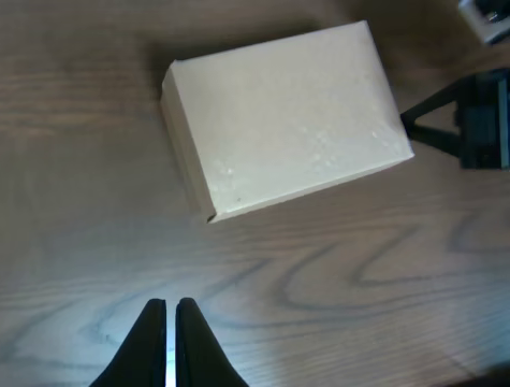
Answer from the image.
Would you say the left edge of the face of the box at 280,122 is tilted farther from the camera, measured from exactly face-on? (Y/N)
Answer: N
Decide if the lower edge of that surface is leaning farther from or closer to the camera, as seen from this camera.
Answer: closer
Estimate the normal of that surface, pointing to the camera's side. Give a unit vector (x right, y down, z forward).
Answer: (0.36, -0.11, -0.93)
